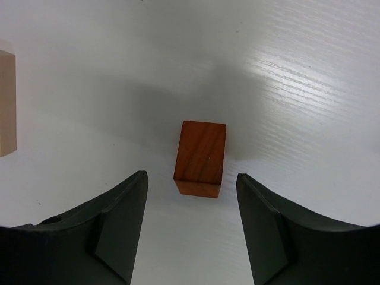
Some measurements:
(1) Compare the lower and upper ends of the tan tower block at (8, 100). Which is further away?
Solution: lower
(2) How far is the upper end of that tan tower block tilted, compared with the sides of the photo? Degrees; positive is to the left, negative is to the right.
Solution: 0
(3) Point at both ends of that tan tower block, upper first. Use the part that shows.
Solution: (7, 41) and (8, 156)
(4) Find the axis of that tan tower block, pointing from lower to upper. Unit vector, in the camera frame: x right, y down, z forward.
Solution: [0.28, -0.89, -0.36]
